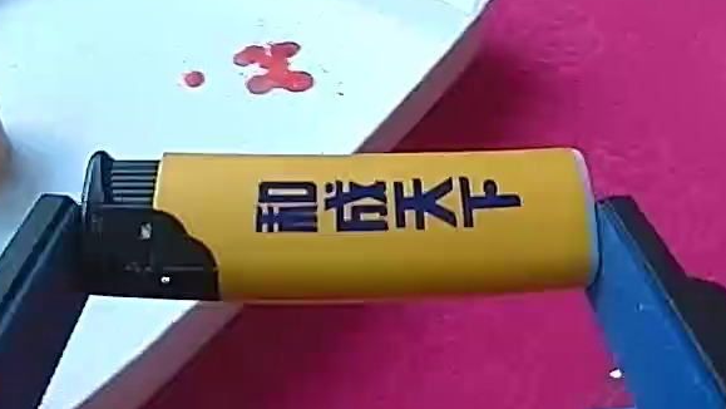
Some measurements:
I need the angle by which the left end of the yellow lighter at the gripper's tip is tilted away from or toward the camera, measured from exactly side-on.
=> 0 degrees
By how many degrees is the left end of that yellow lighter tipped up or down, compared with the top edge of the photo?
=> 0 degrees
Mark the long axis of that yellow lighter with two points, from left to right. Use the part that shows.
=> (82,222) and (594,221)
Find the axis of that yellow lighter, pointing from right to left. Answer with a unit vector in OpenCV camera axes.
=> (-1.00, 0.00, -0.03)
